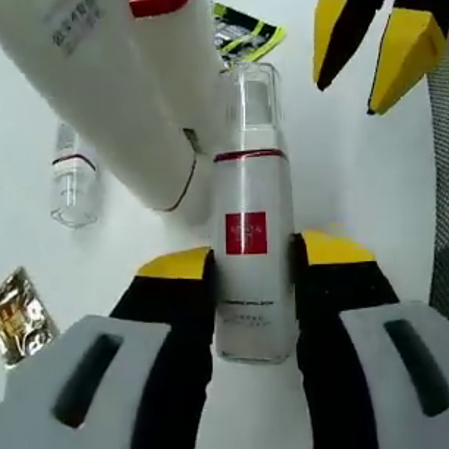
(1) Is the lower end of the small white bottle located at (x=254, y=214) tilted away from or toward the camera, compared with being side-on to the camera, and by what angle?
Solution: 9 degrees toward the camera
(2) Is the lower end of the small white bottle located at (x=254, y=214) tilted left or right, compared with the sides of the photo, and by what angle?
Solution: 1 degree right
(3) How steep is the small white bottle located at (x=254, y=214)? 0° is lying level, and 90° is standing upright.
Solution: 13 degrees
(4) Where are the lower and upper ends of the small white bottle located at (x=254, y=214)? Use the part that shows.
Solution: (x=257, y=362) and (x=250, y=63)
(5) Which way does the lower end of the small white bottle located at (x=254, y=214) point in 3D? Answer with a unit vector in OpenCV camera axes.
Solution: (-0.01, 1.00, -0.10)
